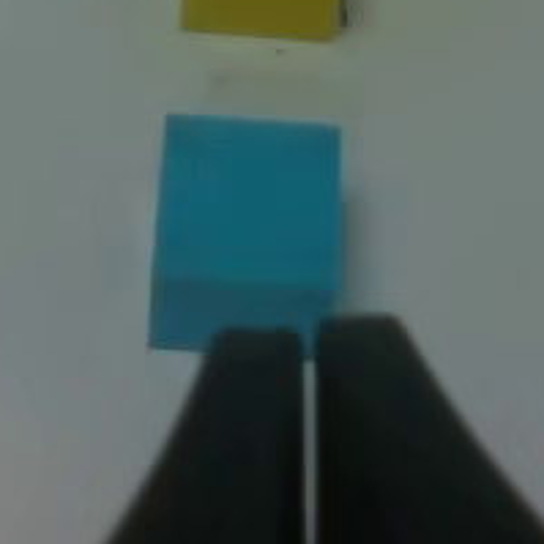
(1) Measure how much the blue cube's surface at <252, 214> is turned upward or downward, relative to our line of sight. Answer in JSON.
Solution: {"direction": "up", "degrees": 27}
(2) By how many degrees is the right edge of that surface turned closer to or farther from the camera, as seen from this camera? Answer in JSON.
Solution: {"direction": "farther", "degrees": 6}
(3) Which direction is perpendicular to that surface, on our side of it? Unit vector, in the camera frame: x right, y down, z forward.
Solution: (0.10, -0.43, -0.90)
